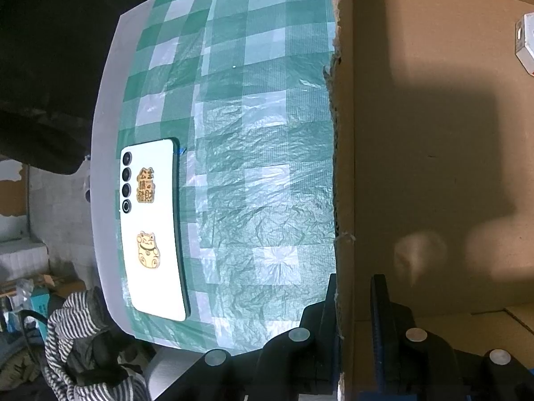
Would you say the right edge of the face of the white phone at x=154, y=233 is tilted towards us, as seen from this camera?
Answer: Yes.
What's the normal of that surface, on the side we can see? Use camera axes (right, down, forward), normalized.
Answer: x=-0.30, y=0.02, z=-0.95
